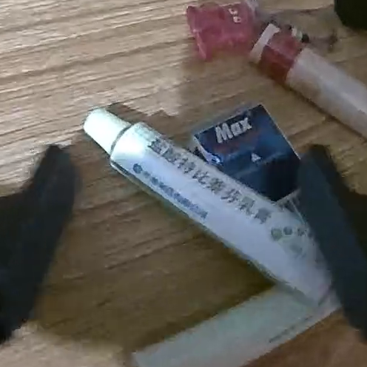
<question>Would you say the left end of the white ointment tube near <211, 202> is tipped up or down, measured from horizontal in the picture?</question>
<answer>Up.</answer>
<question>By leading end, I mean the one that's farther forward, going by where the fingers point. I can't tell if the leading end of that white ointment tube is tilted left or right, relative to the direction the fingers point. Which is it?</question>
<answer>Left.</answer>
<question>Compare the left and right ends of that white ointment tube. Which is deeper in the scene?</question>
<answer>The left end.</answer>
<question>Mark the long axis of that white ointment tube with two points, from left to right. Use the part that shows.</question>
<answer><90, 112> and <336, 283></answer>
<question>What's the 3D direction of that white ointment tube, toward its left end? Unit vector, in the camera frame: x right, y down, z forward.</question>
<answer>[-0.79, -0.57, 0.23]</answer>
